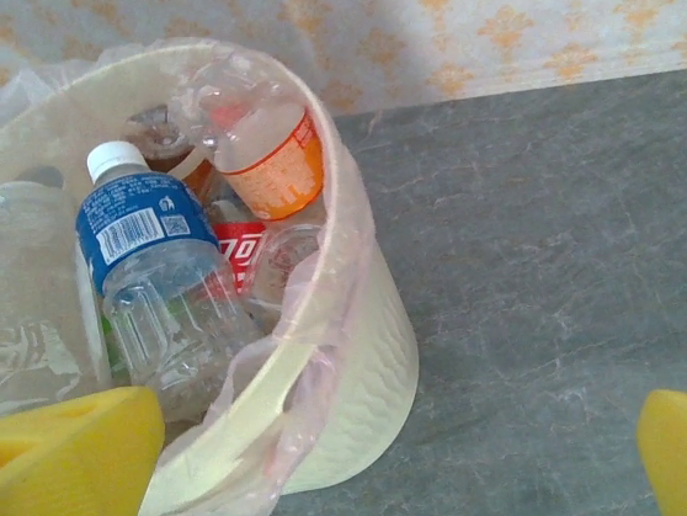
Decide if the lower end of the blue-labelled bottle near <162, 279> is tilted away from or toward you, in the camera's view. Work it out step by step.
Ends: lower <209, 412>; upper <114, 141>
Axis, upper to lower (right, down, forward): [0.42, 0.86, -0.28]
Result: Toward me.
